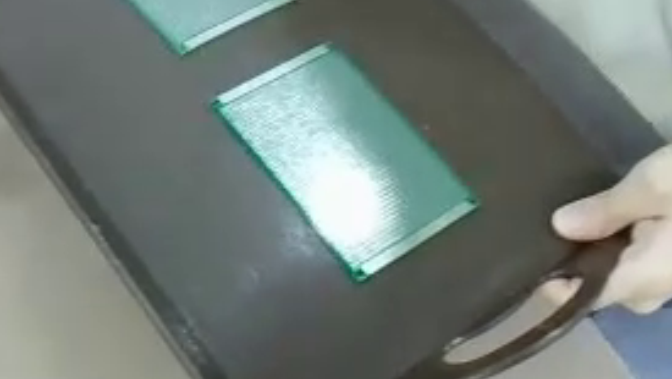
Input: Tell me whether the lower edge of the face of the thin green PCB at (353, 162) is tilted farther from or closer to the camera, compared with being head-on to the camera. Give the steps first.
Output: Normal (right, down, forward): [0.17, -0.51, -0.84]
Result: Closer.
